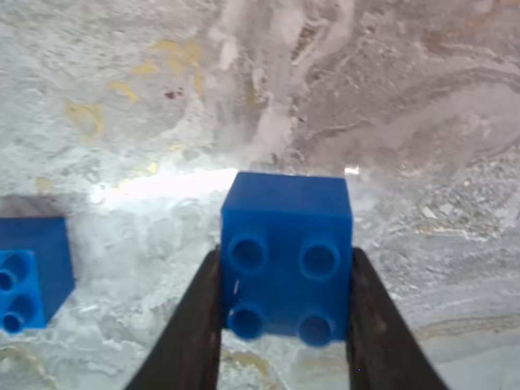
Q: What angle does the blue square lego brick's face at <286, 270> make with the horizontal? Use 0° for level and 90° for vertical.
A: 14 degrees
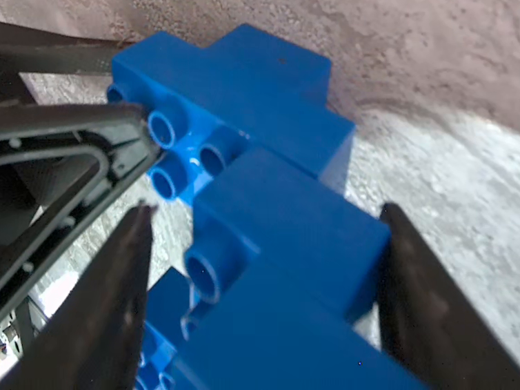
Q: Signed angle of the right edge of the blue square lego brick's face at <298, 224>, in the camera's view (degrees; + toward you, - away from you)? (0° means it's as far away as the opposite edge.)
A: -6
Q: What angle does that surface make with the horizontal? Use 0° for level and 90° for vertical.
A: 86 degrees
